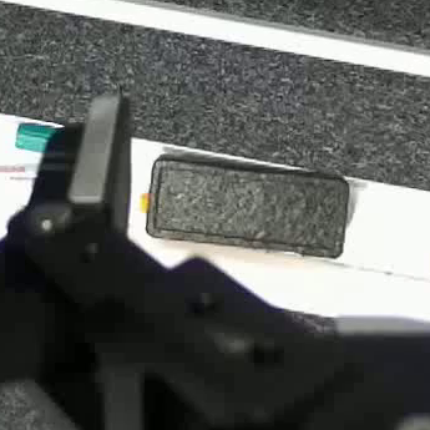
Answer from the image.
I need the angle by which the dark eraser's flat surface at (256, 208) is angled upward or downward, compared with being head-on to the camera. downward by 6 degrees
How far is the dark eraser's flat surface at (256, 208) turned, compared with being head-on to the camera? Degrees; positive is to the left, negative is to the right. -3
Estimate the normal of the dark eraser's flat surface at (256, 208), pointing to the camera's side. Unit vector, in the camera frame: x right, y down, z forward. [0.00, 0.11, -0.99]
